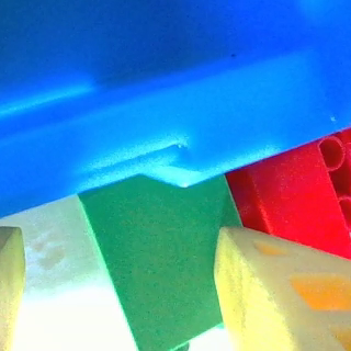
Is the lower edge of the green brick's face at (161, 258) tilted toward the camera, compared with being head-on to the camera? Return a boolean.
false
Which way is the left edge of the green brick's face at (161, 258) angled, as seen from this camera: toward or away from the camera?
toward the camera
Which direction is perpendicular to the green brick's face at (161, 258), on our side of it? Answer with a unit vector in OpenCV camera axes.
x=0.34, y=0.18, z=-0.92
